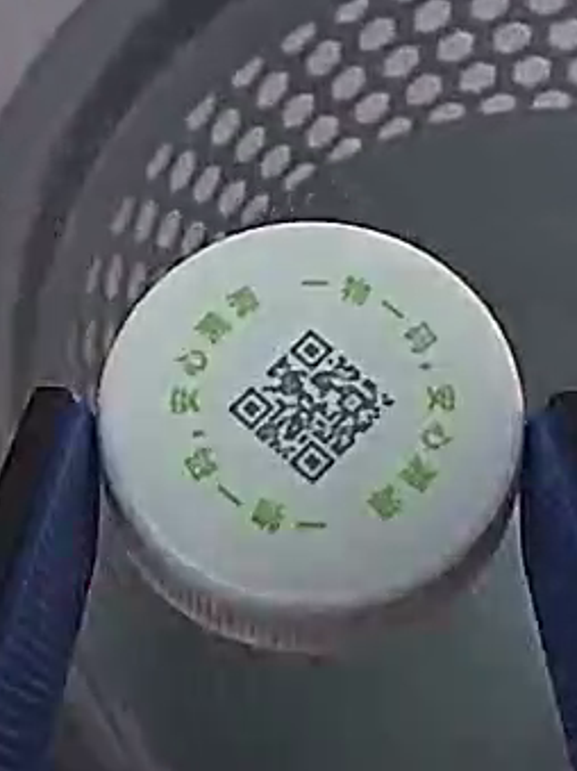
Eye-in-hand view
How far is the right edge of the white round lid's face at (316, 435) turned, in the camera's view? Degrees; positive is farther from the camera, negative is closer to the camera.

1

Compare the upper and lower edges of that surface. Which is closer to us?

lower

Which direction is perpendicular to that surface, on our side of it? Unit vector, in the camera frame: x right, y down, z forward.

x=-0.01, y=-0.37, z=-0.93

